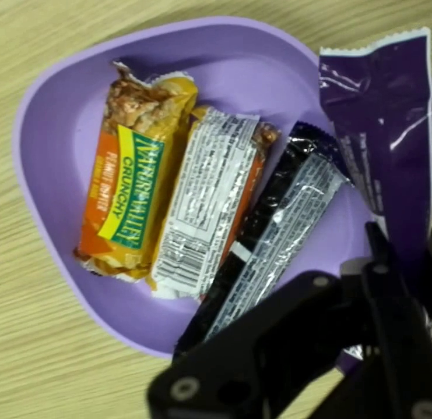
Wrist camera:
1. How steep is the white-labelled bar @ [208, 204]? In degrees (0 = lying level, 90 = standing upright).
4°
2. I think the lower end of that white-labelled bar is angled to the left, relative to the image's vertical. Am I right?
yes
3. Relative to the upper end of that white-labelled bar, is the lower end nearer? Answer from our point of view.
no
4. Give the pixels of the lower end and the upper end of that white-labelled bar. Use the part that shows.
[173, 302] and [241, 109]
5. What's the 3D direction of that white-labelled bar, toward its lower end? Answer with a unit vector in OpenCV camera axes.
x=-0.31, y=0.88, z=0.36
